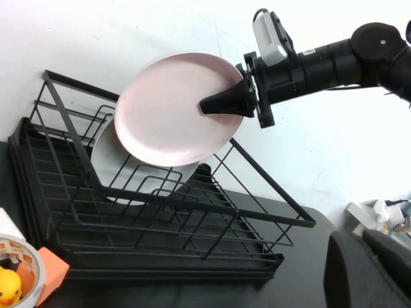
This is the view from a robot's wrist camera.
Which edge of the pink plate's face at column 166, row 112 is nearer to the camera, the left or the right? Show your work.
Normal (right, down, forward): (0.39, 0.57, -0.72)
Result: the left edge

